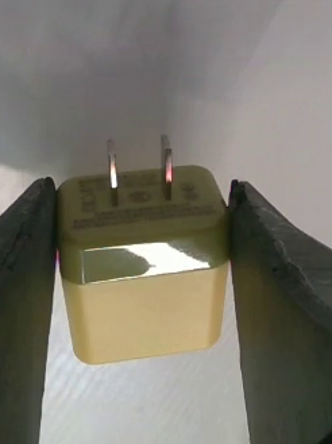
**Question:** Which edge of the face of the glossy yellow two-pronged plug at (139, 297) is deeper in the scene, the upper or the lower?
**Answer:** Lower.

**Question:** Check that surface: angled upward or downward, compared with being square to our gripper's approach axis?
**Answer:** Up.

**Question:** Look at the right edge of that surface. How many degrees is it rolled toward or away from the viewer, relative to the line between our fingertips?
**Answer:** Away by 9°.

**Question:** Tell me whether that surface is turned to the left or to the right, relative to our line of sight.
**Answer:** Right.

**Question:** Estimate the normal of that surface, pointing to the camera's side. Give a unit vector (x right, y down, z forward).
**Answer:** (0.17, 0.64, -0.75)

